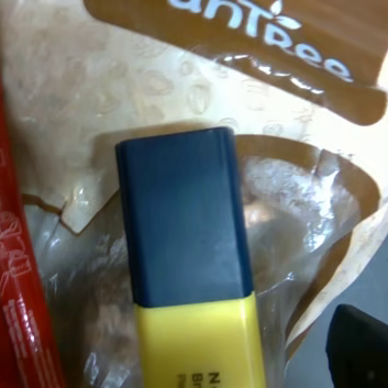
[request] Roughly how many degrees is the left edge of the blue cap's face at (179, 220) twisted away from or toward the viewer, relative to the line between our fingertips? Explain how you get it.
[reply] Normal (right, down, forward): (0.11, 0.02, -0.99)
Line between the fingertips: (0.99, 0.01, 0.17)
Result: Away by 3°.
